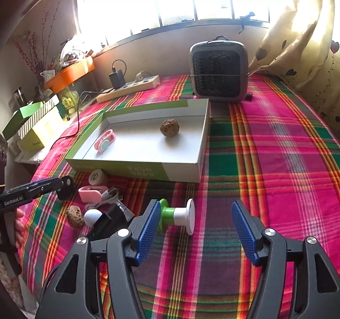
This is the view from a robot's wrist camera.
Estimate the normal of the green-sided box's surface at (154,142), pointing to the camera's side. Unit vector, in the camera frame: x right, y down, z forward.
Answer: [-0.25, -0.66, -0.71]
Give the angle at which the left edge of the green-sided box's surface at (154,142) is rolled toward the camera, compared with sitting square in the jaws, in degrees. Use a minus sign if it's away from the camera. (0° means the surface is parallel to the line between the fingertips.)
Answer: -7
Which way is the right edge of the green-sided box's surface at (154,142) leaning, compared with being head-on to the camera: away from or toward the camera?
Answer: Toward.
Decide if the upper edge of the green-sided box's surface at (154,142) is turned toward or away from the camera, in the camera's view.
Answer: Away.
